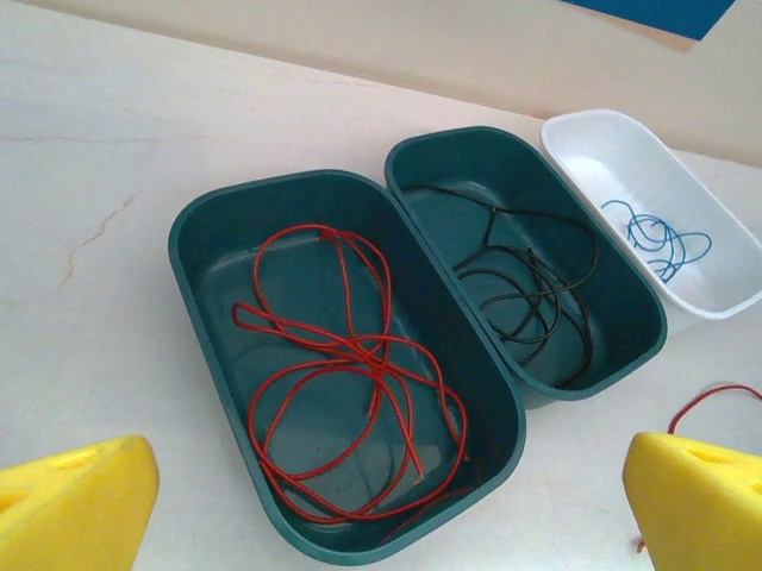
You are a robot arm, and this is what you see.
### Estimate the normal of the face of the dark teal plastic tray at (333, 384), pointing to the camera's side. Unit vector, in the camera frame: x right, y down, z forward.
[0.25, -0.52, -0.82]

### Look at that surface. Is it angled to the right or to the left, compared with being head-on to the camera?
right

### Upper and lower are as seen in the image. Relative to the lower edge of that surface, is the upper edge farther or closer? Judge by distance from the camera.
farther

